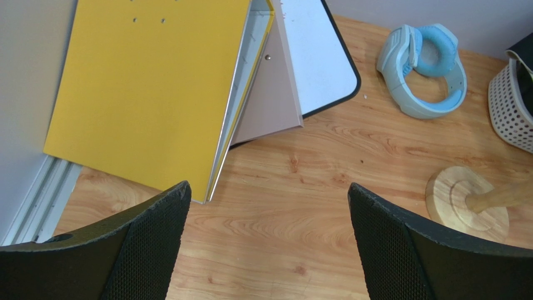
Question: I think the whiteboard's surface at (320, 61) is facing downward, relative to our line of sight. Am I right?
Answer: No

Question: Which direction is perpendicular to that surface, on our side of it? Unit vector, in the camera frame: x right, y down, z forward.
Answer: (-0.30, -0.12, -0.95)

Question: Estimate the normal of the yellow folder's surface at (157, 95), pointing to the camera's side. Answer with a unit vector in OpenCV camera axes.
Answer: (-0.34, -0.10, -0.93)

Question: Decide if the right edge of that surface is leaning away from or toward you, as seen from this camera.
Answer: Toward

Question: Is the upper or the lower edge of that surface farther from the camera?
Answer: Upper

